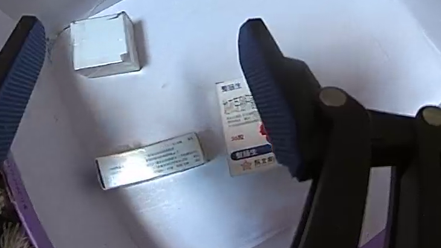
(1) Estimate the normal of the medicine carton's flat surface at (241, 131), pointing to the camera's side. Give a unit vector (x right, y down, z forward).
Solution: x=-0.04, y=-0.03, z=-1.00
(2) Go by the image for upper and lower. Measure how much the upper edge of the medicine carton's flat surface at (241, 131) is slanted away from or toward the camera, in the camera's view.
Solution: away by 1 degree
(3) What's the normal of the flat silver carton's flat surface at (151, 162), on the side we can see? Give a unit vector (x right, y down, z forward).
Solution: x=0.05, y=-0.11, z=-0.99
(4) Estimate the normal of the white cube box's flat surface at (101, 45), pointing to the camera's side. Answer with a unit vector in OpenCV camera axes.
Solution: x=-0.05, y=-0.03, z=-1.00
